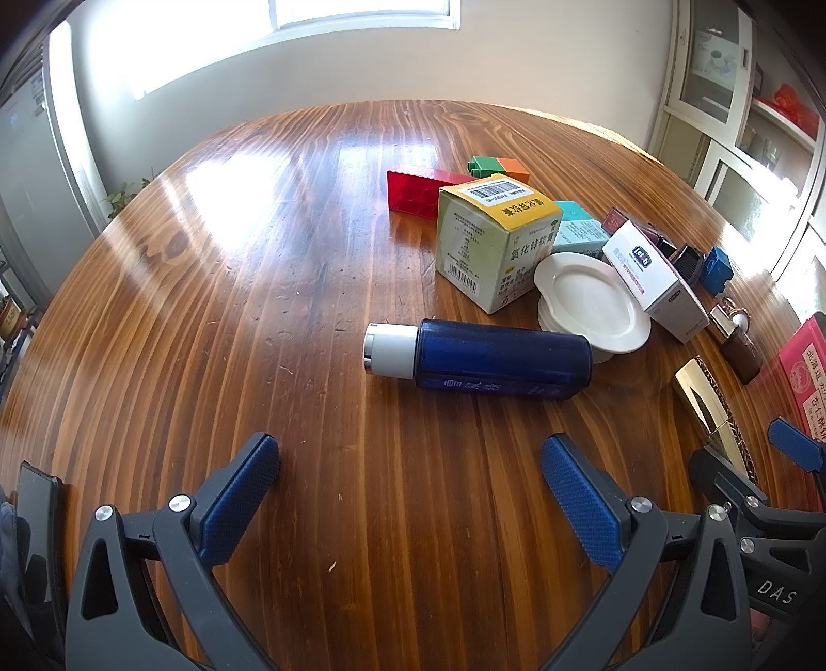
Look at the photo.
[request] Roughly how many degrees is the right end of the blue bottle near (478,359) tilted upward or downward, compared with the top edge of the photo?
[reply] 7° down.
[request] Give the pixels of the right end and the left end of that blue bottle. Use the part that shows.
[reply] (591,373) and (363,345)
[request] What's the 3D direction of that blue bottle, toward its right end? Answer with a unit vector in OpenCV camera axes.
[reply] [0.99, 0.12, -0.02]
